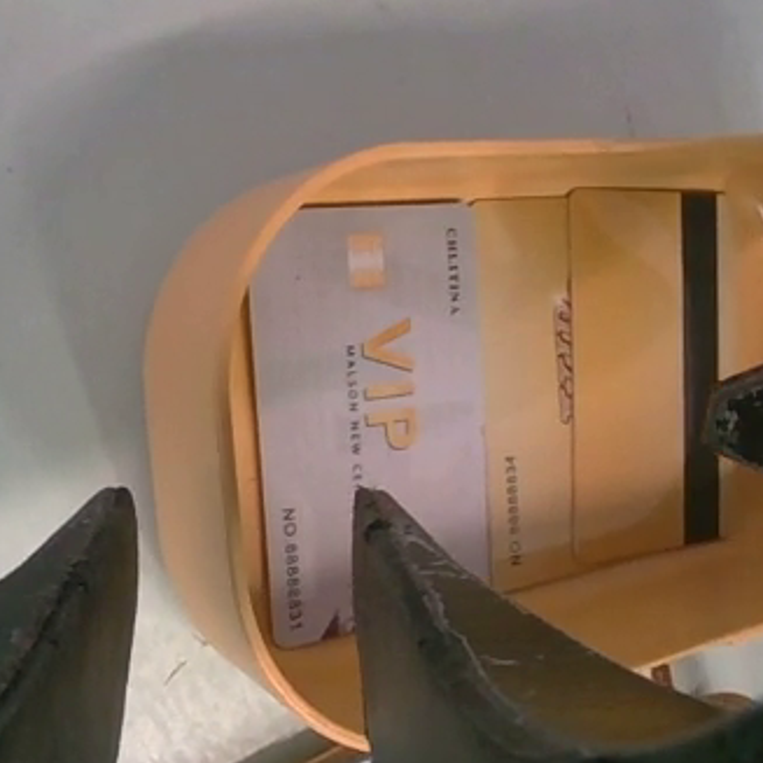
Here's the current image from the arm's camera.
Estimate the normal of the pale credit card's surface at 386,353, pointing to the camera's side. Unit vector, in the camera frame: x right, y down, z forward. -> [0.56, 0.01, -0.83]
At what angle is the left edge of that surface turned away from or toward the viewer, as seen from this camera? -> toward the viewer by 34 degrees
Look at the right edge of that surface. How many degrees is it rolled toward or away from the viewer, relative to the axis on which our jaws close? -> away from the viewer by 27 degrees
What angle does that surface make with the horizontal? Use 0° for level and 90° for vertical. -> 2 degrees
